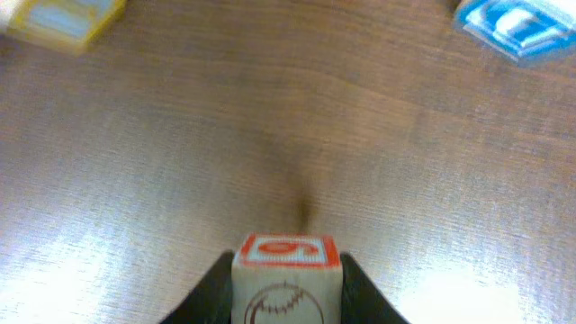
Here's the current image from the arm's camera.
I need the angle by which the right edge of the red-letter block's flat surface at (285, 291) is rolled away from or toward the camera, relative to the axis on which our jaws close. 3° away.
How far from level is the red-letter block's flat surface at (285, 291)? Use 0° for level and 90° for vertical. 12°.
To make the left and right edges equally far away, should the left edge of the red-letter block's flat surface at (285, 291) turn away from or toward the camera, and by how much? Turn it 3° away from the camera.
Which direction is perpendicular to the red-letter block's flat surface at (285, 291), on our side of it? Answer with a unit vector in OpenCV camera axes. (0.05, -0.04, -1.00)
